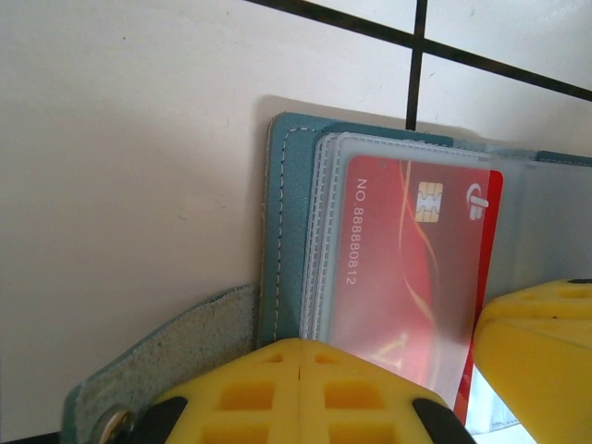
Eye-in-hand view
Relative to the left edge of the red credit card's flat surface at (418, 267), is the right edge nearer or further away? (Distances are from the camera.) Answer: further away
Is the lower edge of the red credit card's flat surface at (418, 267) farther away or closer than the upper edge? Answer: farther away
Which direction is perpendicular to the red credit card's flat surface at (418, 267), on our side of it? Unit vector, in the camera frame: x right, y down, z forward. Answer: x=0.38, y=0.13, z=-0.91
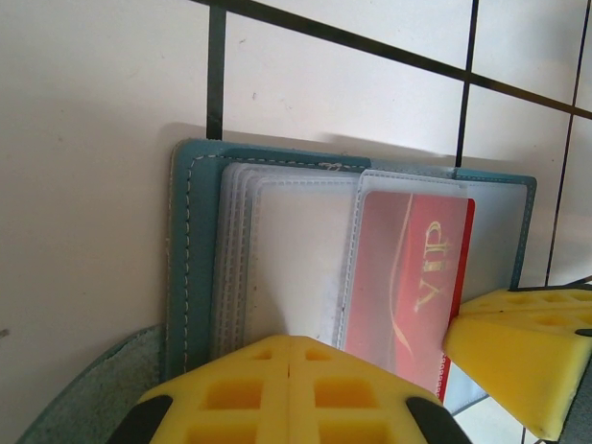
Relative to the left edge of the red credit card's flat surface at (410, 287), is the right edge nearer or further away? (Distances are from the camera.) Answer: further away
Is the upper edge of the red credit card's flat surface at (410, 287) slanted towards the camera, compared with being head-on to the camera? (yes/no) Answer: yes
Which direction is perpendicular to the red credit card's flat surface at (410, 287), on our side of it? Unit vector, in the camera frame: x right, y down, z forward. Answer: x=0.60, y=0.16, z=-0.79
